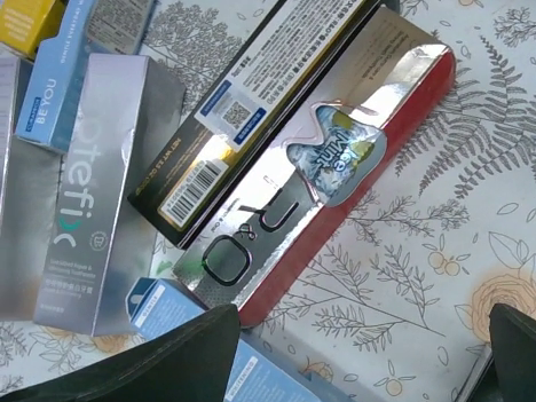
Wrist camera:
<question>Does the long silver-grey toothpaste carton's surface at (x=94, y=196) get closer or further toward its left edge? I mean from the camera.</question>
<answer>further</answer>
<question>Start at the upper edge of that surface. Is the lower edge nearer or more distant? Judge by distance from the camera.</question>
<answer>nearer</answer>
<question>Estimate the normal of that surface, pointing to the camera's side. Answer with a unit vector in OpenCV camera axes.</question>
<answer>[-0.38, -0.21, -0.90]</answer>
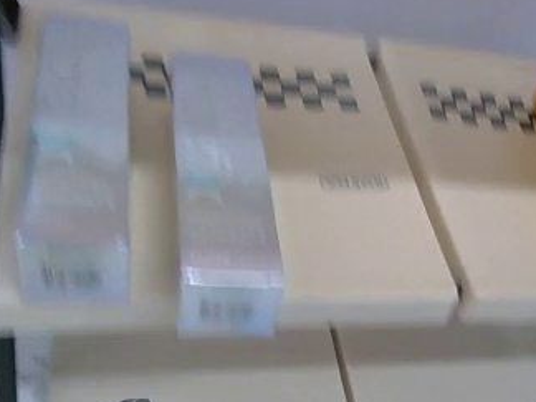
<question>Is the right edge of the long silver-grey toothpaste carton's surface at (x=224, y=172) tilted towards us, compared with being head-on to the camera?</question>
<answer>no</answer>
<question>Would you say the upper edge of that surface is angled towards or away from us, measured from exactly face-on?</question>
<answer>away from us</answer>
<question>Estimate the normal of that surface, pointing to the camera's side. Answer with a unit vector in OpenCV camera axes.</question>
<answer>[0.14, -0.75, -0.65]</answer>
